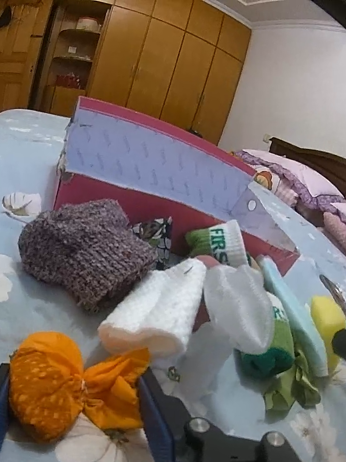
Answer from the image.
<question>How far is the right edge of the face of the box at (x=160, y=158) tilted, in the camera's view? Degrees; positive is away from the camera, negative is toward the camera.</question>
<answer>14</answer>
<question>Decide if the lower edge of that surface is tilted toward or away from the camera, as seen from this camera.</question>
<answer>away</answer>
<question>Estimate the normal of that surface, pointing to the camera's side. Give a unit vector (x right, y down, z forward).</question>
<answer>x=0.23, y=0.60, z=-0.77</answer>
